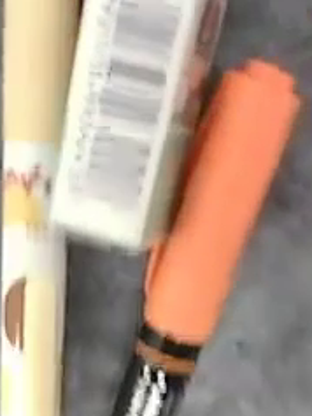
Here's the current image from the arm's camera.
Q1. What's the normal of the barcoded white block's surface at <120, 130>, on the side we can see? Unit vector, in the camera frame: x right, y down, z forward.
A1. (-0.11, 0.12, -0.99)

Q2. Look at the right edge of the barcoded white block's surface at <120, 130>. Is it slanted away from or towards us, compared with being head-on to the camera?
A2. towards

